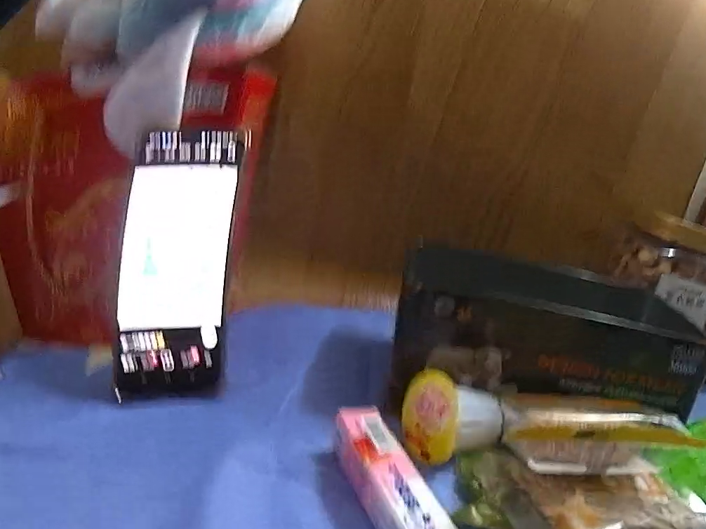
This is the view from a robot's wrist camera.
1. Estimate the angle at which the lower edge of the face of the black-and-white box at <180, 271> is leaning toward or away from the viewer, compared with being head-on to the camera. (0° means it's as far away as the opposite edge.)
toward by 4 degrees
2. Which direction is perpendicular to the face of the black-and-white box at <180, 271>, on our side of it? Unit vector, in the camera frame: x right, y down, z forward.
[0.28, -0.06, -0.96]
